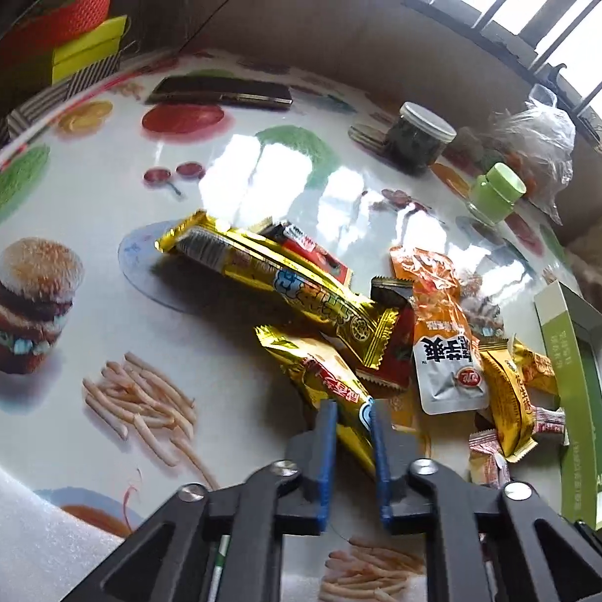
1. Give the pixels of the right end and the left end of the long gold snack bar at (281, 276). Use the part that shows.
(394, 338) and (169, 217)
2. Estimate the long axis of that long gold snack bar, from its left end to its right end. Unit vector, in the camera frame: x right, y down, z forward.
x=0.88, y=0.48, z=-0.07
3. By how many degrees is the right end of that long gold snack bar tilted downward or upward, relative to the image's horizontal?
Down by 28 degrees.
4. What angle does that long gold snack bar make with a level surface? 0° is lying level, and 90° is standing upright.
3 degrees.
